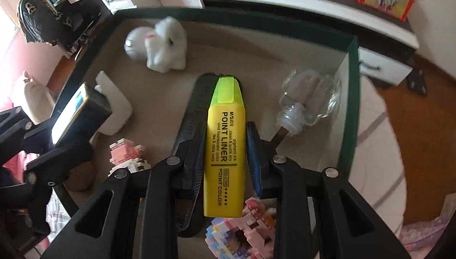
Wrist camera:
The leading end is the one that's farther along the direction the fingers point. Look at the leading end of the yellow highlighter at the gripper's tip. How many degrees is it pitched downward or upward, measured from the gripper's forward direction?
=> 41 deg up.
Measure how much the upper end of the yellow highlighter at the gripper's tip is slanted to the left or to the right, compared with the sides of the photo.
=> 1 deg right.
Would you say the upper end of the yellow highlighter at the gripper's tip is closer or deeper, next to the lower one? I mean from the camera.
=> Deeper.
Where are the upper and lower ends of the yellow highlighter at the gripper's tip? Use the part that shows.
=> 226,76 and 223,217
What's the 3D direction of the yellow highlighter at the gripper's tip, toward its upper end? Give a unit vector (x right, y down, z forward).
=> x=0.01, y=-0.95, z=0.33
